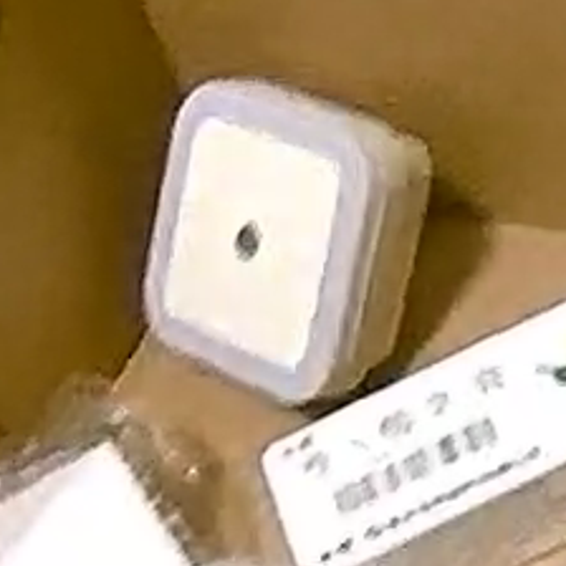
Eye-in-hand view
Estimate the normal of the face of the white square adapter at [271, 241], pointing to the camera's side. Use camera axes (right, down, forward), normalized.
(-0.67, 0.05, -0.74)
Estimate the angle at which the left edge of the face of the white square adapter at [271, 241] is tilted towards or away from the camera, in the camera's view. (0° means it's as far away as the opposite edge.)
42 degrees away from the camera
